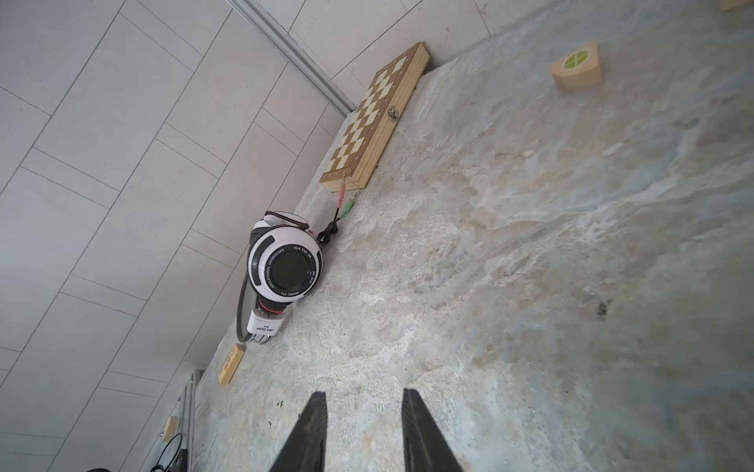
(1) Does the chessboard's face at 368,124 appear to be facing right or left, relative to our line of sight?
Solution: left
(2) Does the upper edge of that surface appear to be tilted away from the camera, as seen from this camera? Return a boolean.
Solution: true
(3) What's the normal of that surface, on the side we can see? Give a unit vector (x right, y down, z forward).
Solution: (-0.68, -0.48, -0.55)
